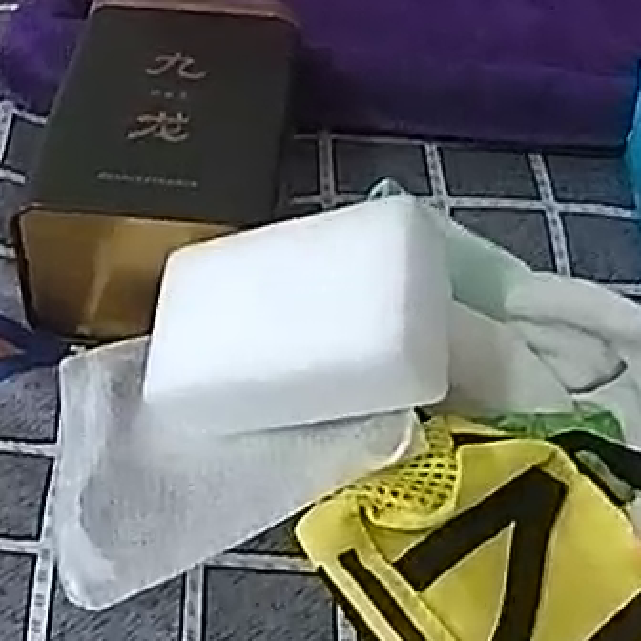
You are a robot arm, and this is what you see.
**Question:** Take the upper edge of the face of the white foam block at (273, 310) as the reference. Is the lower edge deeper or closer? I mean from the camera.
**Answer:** closer

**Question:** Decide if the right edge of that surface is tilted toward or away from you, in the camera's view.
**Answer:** toward

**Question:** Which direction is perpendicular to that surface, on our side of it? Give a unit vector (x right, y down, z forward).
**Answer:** (-0.51, -0.37, -0.78)

